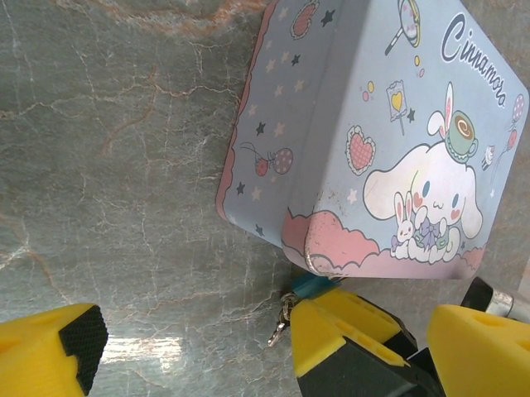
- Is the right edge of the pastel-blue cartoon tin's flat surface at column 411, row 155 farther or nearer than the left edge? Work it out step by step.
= Normal (right, down, forward): x=0.57, y=0.20, z=-0.80
Result: Farther.
